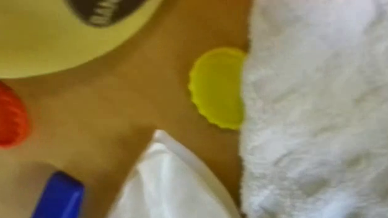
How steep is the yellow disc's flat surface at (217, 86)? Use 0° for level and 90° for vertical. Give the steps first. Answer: Normal (right, down, forward): x=-0.40, y=0.29, z=-0.87
Up: x=-0.48, y=0.32, z=-0.82
Result: 5°
